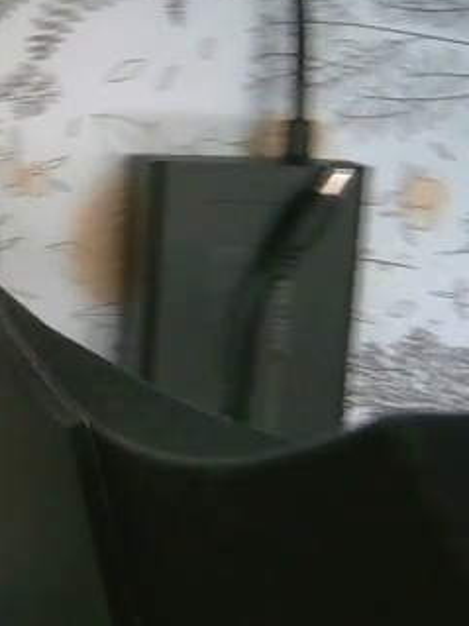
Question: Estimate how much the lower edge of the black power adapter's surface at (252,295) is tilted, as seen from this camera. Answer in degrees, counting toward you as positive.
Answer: -13

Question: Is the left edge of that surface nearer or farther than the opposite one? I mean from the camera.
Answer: Nearer

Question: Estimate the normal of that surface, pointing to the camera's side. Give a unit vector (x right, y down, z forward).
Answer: [0.31, 0.24, -0.92]

